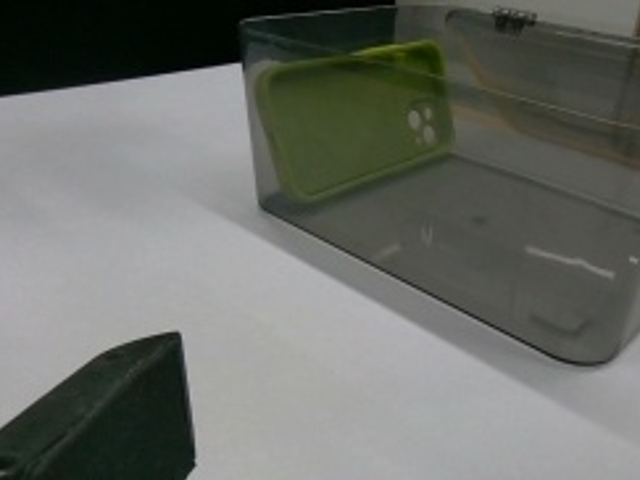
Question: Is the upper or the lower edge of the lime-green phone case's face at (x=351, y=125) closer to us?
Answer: Upper

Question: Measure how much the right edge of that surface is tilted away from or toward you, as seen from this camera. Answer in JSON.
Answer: {"direction": "toward", "degrees": 47}

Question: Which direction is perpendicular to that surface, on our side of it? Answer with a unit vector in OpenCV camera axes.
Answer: [-0.74, 0.33, -0.58]

